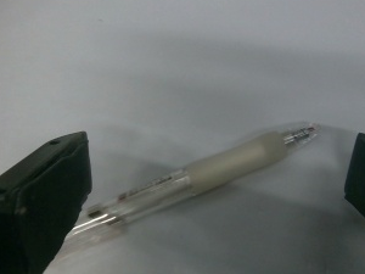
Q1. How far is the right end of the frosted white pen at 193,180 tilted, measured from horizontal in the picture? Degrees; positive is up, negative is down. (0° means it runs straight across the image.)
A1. 23

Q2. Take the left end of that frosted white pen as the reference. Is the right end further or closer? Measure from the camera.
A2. Closer

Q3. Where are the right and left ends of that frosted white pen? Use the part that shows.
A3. 319,128 and 58,236

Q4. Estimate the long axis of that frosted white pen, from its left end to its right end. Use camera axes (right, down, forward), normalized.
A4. x=0.92, y=-0.39, z=-0.09

